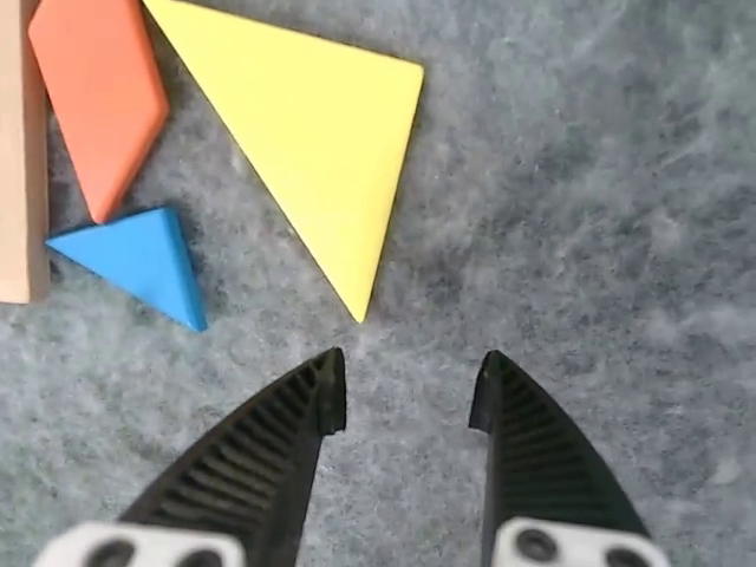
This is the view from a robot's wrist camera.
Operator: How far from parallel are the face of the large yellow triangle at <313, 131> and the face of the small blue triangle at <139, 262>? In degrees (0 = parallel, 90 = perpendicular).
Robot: 4°
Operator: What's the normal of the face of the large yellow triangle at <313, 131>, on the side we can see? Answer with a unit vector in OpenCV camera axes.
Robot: x=-0.04, y=0.25, z=-0.97
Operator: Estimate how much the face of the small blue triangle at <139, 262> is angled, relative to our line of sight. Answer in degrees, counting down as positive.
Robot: 11
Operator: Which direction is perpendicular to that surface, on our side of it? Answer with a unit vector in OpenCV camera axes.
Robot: x=-0.07, y=0.20, z=-0.98
